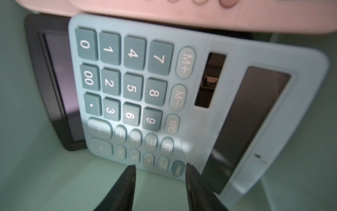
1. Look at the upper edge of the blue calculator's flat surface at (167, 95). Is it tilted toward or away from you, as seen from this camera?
toward
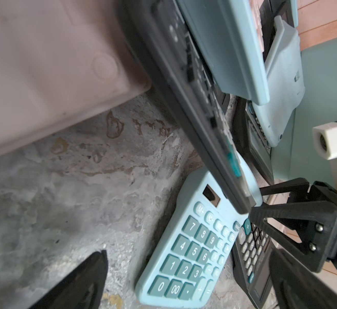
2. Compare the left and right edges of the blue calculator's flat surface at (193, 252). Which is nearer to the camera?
left
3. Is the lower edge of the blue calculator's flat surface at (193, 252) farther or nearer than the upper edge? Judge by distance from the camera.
farther
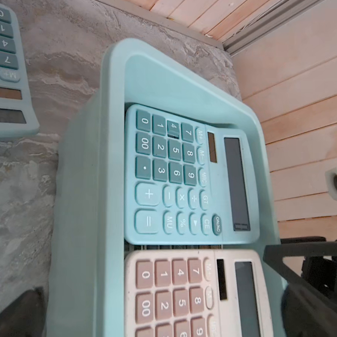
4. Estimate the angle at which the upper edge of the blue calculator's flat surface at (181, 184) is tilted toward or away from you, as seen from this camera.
away by 16 deg
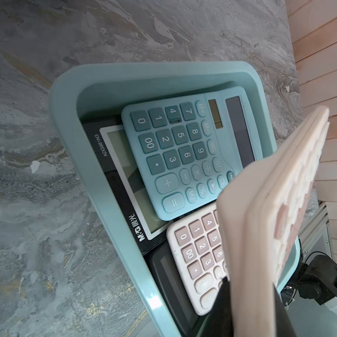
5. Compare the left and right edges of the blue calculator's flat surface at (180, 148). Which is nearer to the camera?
left
